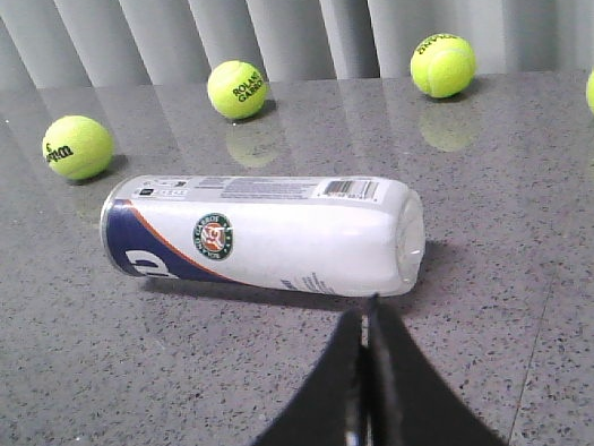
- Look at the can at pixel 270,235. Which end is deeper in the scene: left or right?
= Left.
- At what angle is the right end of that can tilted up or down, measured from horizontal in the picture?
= 3° down.
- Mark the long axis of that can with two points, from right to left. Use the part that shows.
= 424,244 and 100,225
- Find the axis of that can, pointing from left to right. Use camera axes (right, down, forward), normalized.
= (0.89, 0.05, -0.45)
